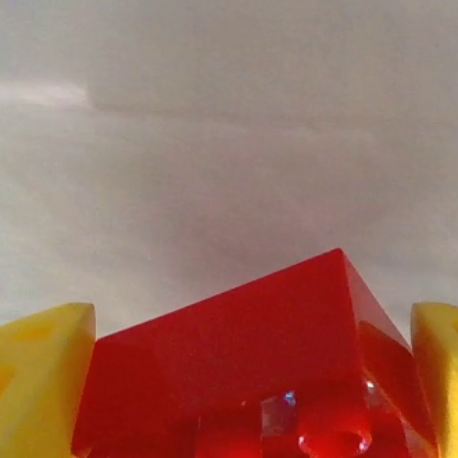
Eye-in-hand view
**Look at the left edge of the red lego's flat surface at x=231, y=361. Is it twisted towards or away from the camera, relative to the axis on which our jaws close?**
Away

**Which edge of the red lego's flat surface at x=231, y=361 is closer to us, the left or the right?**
Right

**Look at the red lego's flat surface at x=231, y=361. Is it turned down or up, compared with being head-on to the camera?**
Up

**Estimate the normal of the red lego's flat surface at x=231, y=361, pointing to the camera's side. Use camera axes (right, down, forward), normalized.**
(-0.40, -0.72, -0.57)

